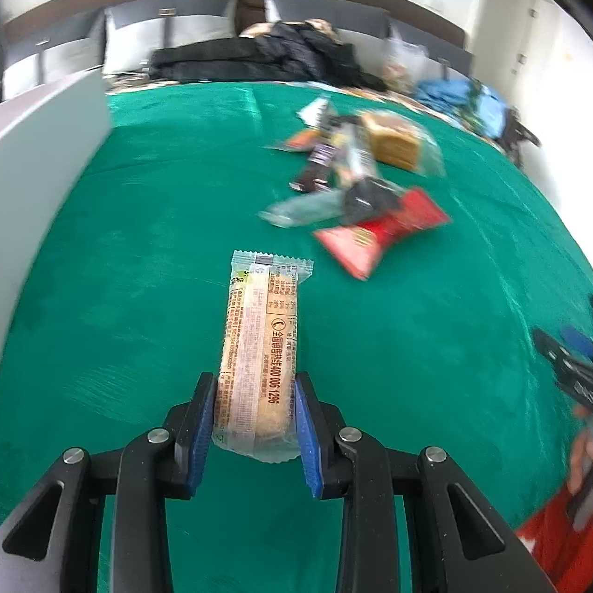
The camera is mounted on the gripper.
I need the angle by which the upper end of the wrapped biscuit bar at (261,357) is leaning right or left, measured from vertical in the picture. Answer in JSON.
{"direction": "right", "degrees": 3}
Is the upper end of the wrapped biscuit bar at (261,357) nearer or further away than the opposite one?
Further away.
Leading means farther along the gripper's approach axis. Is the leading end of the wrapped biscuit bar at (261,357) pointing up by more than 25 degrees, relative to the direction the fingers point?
Yes.
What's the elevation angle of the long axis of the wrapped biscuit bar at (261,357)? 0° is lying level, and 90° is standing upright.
2 degrees.
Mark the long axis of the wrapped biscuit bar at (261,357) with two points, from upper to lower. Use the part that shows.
(266,252) and (255,462)
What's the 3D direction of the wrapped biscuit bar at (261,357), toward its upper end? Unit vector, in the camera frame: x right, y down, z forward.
[-0.02, -0.84, 0.53]
